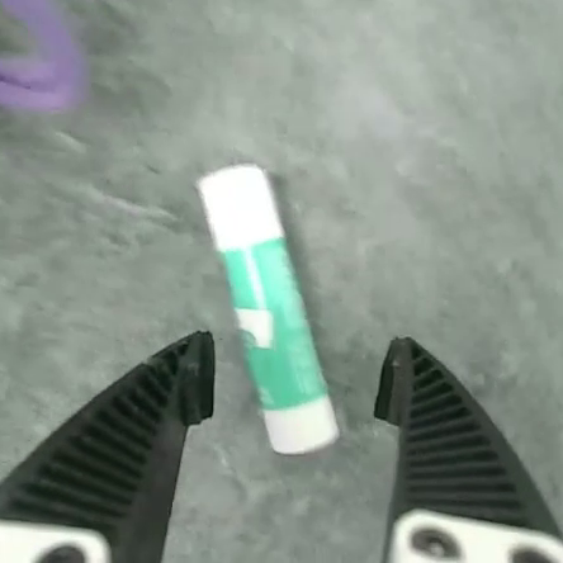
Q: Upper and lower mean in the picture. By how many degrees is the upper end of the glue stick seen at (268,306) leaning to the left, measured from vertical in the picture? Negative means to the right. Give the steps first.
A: Ends: upper (233,166); lower (306,452)
Result: 14
